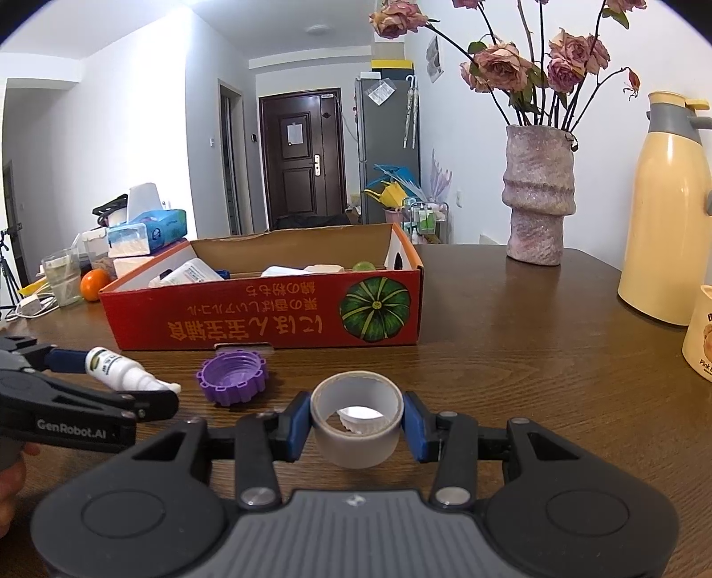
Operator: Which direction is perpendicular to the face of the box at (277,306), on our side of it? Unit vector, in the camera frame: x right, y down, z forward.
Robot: (-0.01, 0.40, -0.92)
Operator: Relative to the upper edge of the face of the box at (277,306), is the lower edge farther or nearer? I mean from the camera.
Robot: farther
